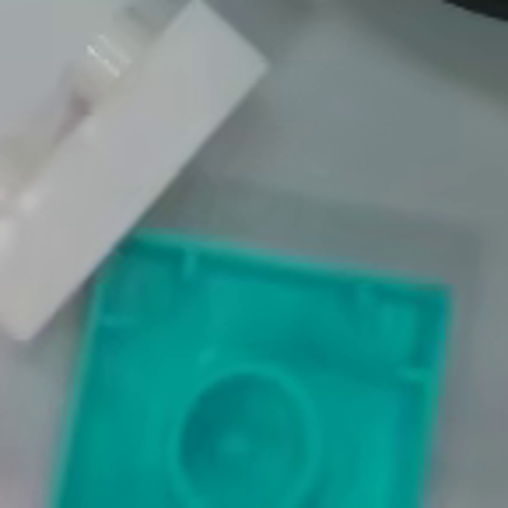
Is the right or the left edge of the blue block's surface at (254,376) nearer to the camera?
the left edge

